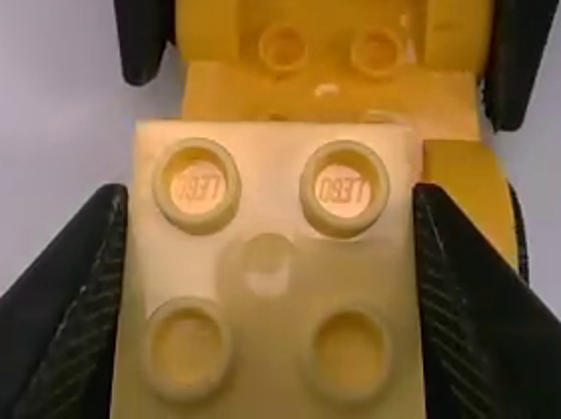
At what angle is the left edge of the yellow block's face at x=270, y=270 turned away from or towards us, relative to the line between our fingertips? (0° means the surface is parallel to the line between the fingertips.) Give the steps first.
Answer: Normal (right, down, forward): [-0.02, -0.06, -1.00]
Line between the fingertips: [1.00, -0.01, 0.02]
Result: away from us by 3 degrees
